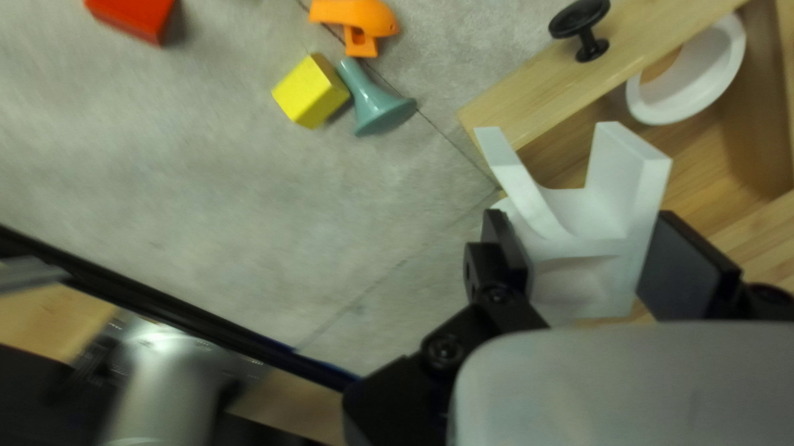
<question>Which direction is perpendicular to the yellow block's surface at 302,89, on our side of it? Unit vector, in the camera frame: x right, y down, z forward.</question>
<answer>(-0.29, 0.14, -0.95)</answer>
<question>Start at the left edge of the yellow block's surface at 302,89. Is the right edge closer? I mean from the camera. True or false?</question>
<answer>true</answer>
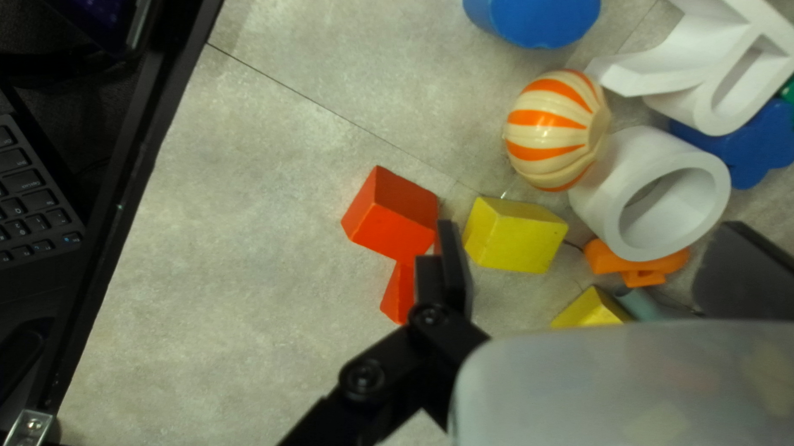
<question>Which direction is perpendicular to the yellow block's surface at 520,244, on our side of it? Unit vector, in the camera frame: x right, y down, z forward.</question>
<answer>(0.12, 0.51, -0.85)</answer>
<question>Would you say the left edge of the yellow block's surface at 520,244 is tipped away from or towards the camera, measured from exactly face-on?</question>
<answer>towards the camera</answer>
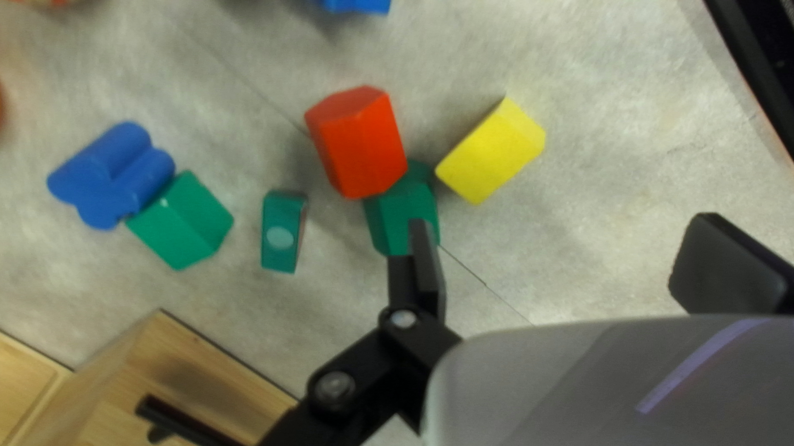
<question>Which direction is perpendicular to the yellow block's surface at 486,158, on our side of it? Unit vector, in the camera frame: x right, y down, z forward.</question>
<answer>(-0.05, 0.51, -0.86)</answer>
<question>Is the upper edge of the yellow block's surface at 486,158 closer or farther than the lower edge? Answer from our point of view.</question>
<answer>closer</answer>
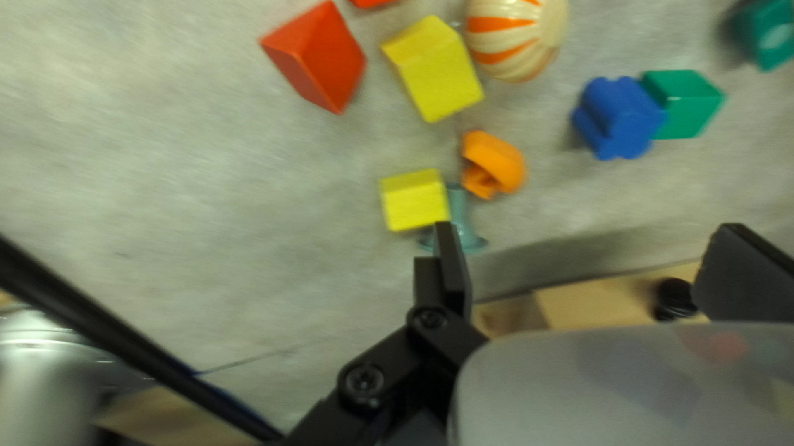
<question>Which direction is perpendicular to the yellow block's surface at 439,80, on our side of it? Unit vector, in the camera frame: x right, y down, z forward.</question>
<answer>(0.17, 0.73, -0.66)</answer>
